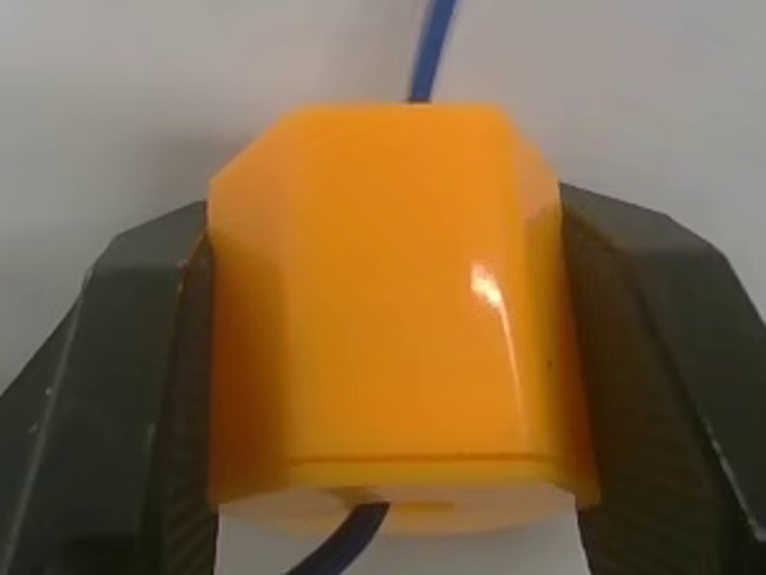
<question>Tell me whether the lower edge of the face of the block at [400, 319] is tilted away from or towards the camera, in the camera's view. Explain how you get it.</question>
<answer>Normal (right, down, forward): (0.09, -0.20, -0.98)
Result: towards</answer>
